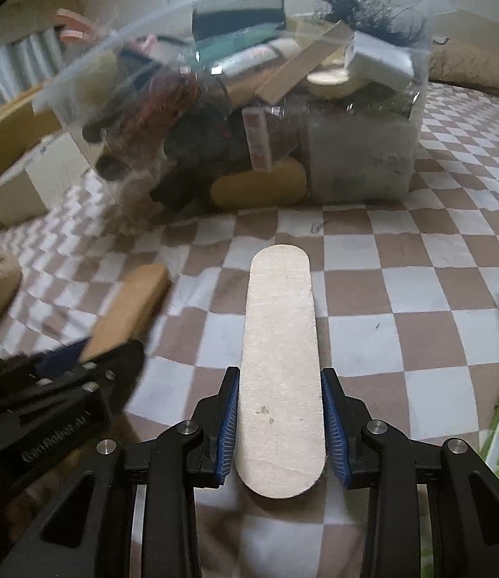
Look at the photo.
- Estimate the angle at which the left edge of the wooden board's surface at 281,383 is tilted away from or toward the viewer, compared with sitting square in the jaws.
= 6° away
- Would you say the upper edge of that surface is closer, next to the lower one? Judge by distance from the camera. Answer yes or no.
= no
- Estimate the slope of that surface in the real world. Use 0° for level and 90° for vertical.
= 4°
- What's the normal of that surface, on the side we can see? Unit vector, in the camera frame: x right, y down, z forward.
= (-0.19, -0.66, -0.73)
